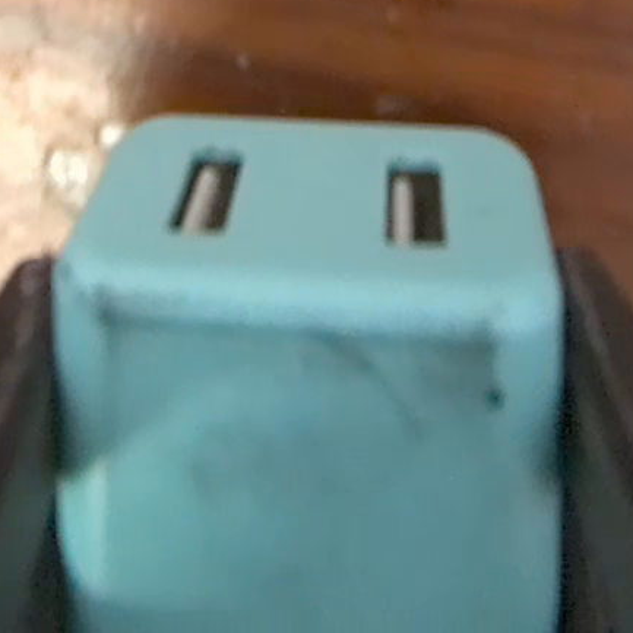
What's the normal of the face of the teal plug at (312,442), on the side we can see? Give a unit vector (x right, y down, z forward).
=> x=-0.04, y=0.49, z=-0.87
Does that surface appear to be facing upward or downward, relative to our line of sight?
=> down
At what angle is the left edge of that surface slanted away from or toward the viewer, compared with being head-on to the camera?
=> away by 3°
